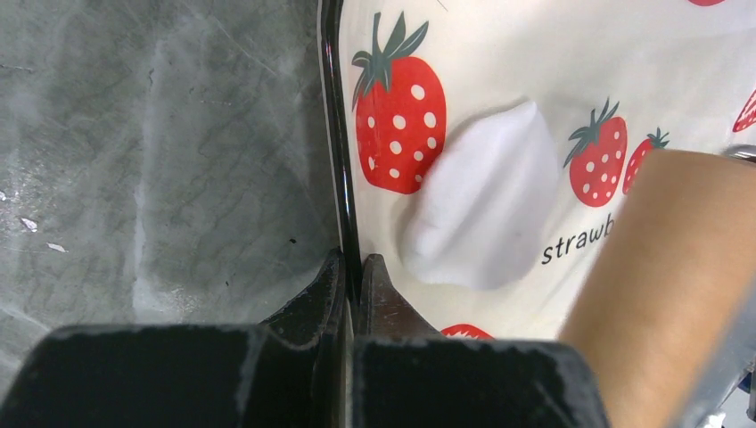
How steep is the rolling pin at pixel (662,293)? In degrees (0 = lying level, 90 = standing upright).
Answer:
8°.
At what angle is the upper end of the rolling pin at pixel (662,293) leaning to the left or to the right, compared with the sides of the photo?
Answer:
Right by 20°.
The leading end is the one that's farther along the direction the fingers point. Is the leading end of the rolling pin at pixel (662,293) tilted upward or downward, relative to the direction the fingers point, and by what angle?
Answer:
Up by 47°.
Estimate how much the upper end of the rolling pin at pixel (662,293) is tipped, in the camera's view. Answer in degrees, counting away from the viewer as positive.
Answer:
-7
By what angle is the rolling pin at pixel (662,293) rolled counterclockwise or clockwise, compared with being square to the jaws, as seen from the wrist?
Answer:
CW by 18°.
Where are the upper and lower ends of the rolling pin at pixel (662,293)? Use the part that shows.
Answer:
(712,155) and (613,426)
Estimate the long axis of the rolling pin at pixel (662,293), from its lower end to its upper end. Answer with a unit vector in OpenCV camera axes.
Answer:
x=0.24, y=-0.96, z=-0.13
